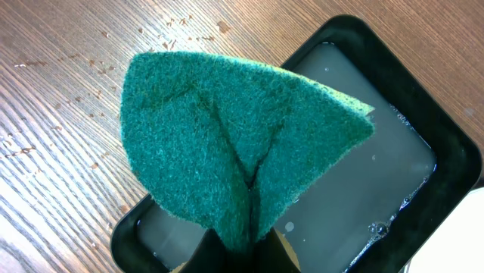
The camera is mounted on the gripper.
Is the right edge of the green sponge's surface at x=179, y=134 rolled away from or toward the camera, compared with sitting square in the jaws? toward the camera
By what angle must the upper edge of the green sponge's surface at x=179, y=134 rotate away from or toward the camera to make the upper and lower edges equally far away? turn it away from the camera by 8 degrees
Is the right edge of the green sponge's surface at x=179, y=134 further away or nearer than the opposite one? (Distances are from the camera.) nearer
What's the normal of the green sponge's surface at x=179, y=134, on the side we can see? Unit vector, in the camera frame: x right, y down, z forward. x=-0.15, y=0.13, z=-0.98
